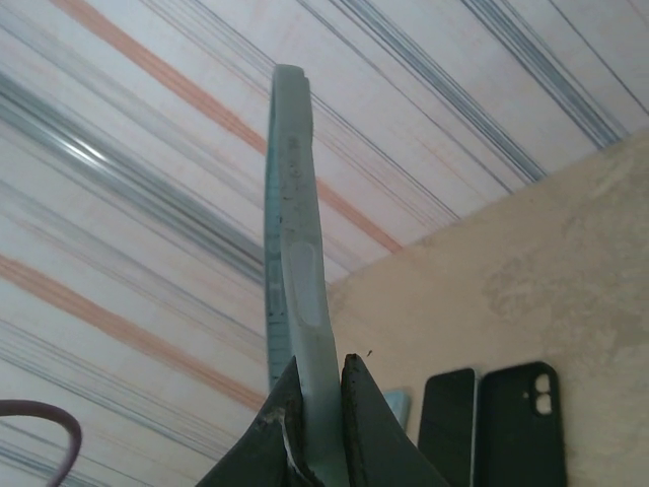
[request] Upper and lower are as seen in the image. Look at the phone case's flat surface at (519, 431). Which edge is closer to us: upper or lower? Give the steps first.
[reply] Normal (right, down, forward): x=-0.77, y=-0.56, z=-0.30
Result: Lower
